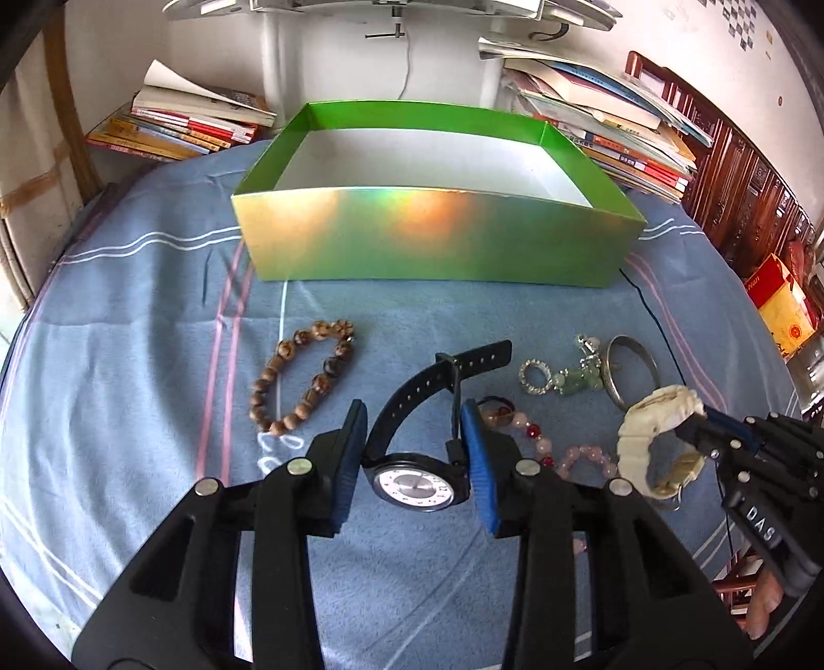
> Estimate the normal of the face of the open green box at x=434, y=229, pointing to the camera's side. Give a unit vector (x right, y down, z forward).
(0.05, 0.83, -0.55)
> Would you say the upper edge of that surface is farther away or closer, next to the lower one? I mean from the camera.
Closer
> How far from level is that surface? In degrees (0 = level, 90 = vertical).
90°
